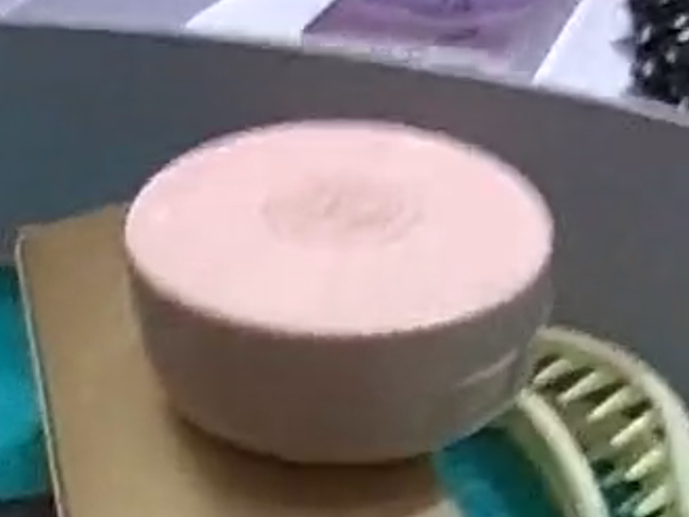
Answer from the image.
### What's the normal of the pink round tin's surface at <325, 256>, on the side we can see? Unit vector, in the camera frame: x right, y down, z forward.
(-0.02, -0.82, -0.57)

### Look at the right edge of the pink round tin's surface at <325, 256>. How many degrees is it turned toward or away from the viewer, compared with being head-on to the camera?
3° toward

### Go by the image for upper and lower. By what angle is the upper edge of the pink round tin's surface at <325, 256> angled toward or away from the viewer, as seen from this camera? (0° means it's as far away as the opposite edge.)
55° away

